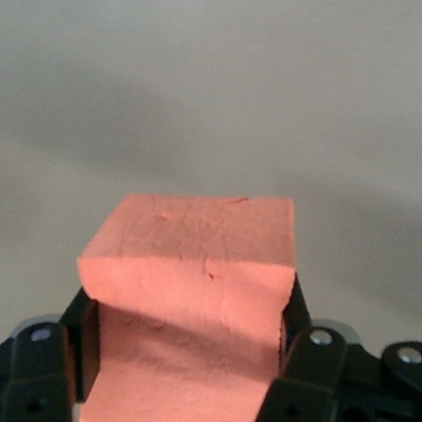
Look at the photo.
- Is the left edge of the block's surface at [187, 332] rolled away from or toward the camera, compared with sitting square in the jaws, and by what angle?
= Away by 4 deg
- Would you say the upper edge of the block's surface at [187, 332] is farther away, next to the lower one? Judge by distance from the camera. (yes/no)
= No
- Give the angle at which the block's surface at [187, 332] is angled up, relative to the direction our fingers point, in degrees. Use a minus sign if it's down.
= -7
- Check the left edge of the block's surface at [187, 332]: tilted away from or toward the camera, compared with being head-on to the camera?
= Away
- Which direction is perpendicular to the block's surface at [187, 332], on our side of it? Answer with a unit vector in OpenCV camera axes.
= x=-0.09, y=0.37, z=-0.92
